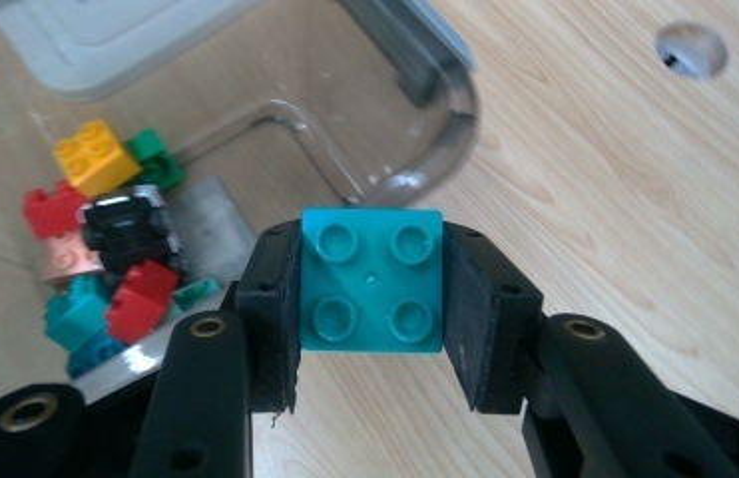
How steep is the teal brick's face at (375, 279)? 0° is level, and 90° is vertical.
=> 14 degrees
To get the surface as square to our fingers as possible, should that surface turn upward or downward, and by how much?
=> turn it down by 21 degrees
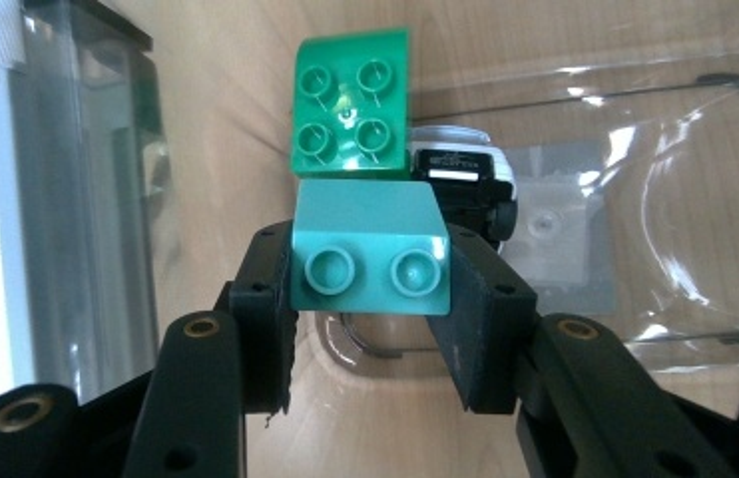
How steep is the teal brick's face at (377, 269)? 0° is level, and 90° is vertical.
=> 12 degrees
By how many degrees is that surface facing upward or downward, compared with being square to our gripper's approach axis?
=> up by 6 degrees
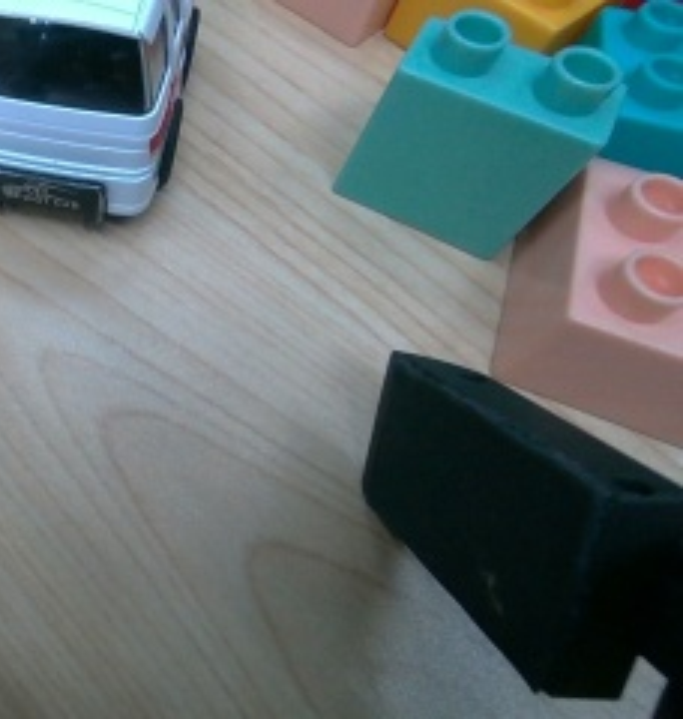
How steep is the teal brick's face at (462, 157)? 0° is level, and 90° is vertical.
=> 90 degrees
